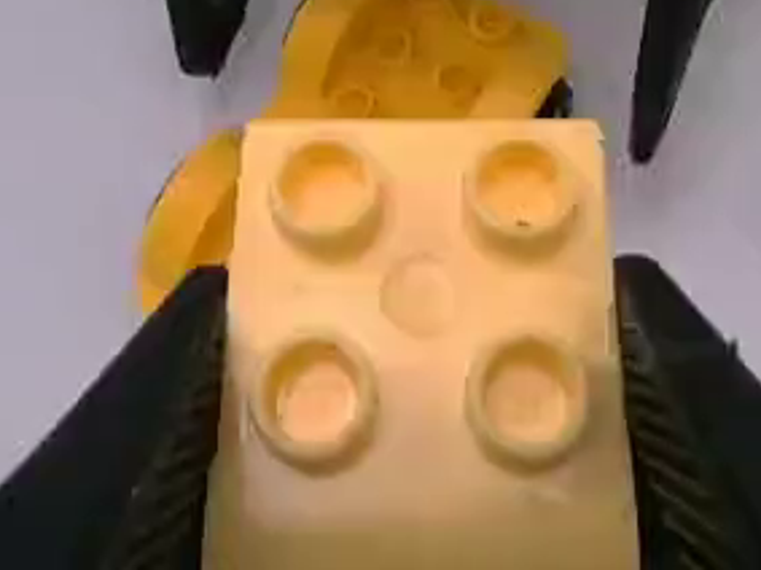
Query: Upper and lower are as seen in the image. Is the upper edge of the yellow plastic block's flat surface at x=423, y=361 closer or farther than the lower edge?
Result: Farther.
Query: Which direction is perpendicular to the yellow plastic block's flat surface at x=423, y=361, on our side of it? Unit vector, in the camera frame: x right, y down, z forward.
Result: (-0.02, -0.26, -0.97)
